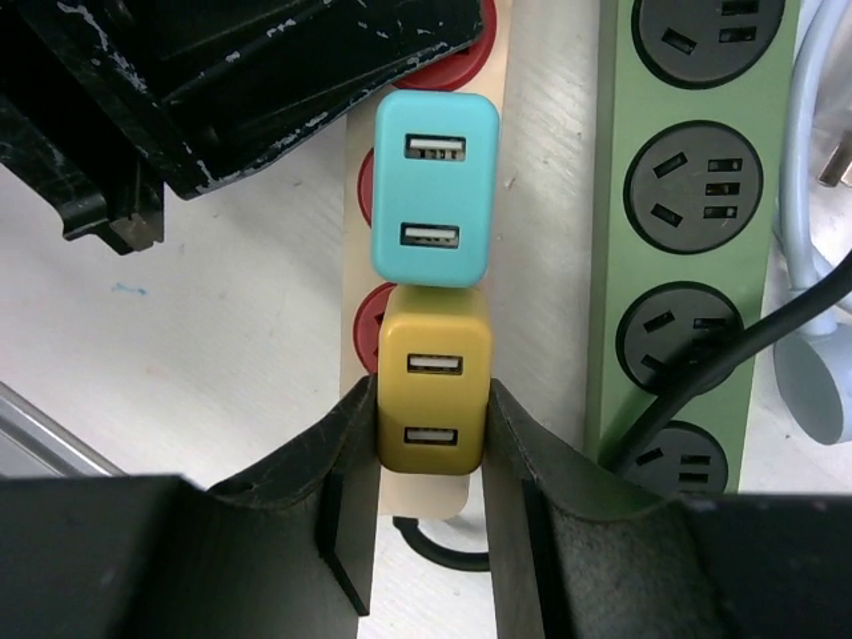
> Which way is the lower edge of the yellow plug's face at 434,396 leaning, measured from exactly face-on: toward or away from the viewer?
away
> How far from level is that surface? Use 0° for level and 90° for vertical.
10 deg
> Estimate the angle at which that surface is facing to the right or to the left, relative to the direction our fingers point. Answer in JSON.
{"direction": "none", "degrees": 0}
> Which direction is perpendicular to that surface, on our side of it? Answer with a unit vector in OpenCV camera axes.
x=-0.02, y=0.22, z=-0.98
